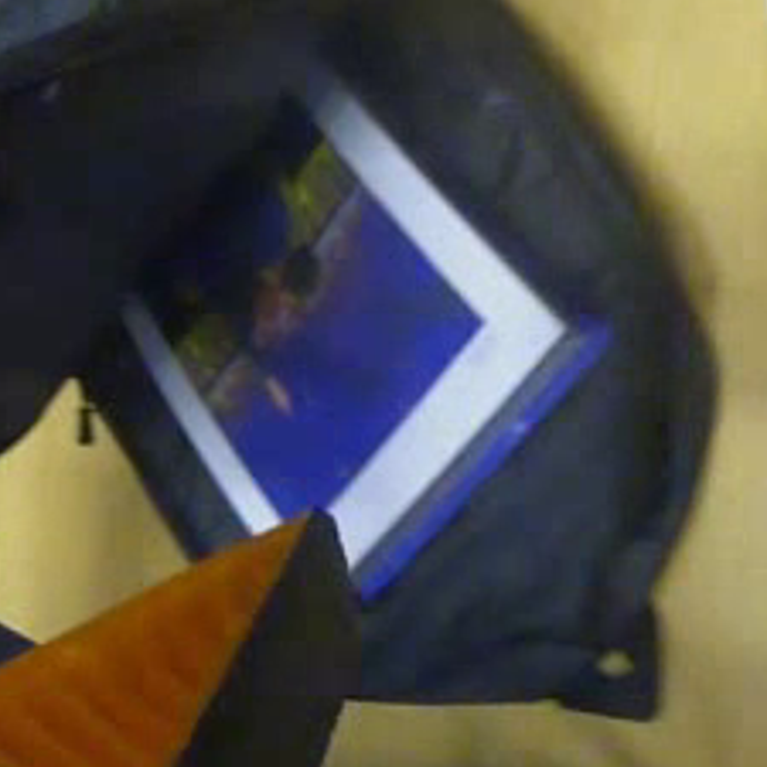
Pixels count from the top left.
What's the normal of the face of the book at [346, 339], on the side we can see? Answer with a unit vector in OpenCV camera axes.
x=-0.67, y=0.06, z=-0.74
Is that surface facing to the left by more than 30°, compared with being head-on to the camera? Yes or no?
yes
